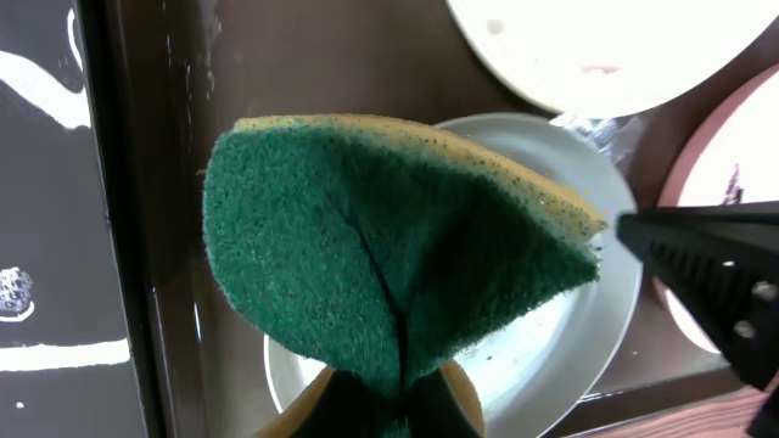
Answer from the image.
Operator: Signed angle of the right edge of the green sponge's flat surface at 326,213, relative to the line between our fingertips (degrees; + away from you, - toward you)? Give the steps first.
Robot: Normal (right, down, forward): [-0.07, 0.20, -0.98]
Line between the fingertips: [1.00, 0.01, 0.00]
Result: -4
